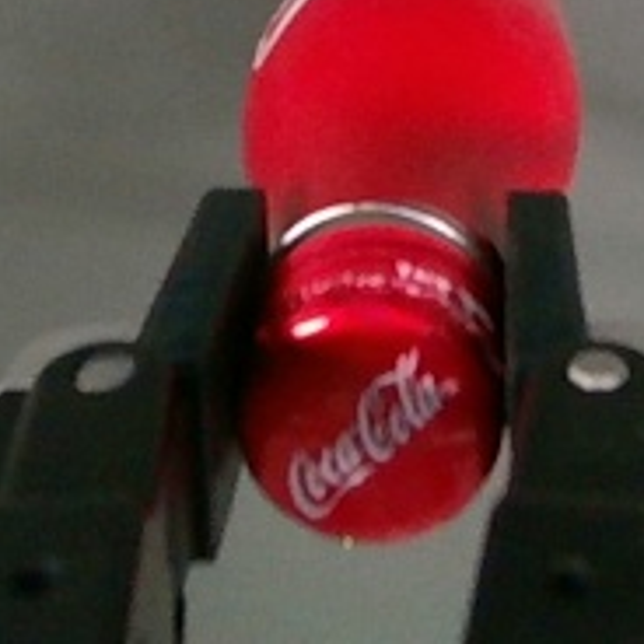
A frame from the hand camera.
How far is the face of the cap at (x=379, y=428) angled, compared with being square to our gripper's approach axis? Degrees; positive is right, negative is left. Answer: 1
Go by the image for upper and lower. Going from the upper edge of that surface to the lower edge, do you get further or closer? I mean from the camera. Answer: further
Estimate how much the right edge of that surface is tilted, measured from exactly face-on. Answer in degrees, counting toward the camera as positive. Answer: 2
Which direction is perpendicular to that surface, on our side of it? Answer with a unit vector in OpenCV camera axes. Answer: x=-0.07, y=0.41, z=-0.91
